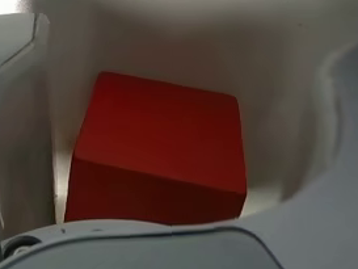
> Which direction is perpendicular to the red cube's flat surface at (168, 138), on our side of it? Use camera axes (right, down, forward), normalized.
(0.18, -0.76, -0.63)
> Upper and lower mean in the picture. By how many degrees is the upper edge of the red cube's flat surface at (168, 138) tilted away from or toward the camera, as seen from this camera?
50 degrees away.
